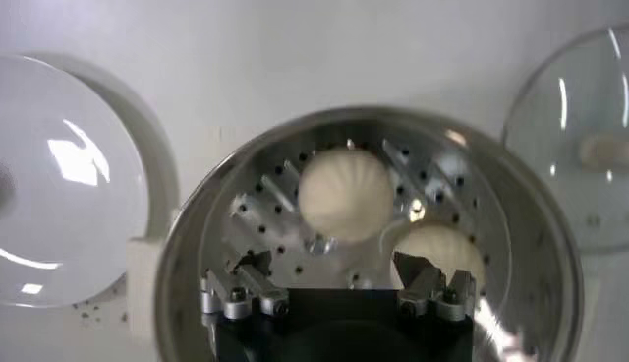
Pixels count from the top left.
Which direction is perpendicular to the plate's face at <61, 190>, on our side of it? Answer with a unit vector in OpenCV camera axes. [-0.03, 0.18, -0.98]
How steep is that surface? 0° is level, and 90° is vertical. 2°.
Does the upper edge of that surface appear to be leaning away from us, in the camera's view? No.
